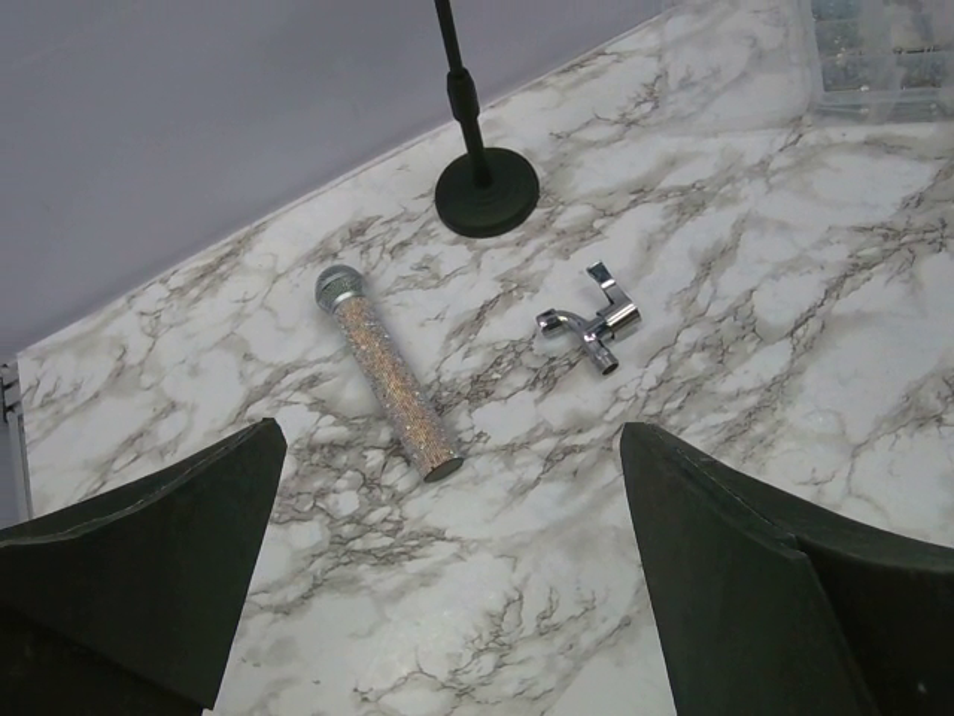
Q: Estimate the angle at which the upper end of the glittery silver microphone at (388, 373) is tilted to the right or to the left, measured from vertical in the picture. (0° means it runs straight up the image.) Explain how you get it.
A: Ends: upper (329, 268); lower (446, 477)
Result: left by 29°
